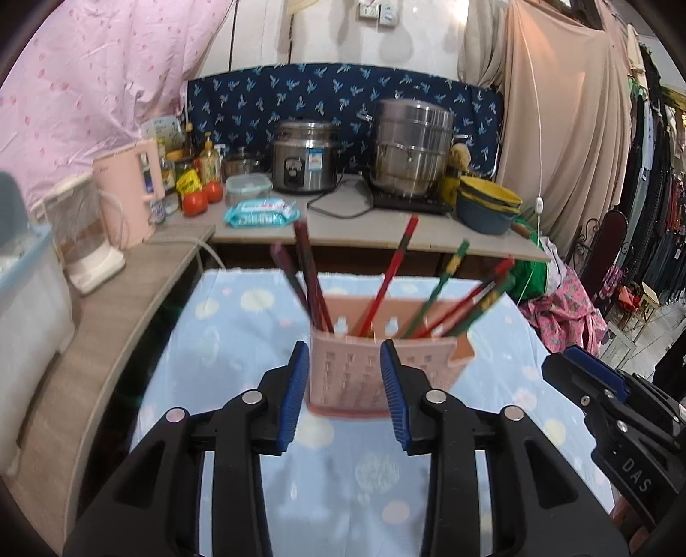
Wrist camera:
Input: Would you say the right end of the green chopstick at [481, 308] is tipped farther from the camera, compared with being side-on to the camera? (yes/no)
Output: no
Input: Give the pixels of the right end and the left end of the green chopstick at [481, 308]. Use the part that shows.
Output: [512, 276] and [448, 339]
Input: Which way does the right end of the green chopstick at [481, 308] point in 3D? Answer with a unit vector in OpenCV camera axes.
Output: x=0.55, y=-0.70, z=-0.45
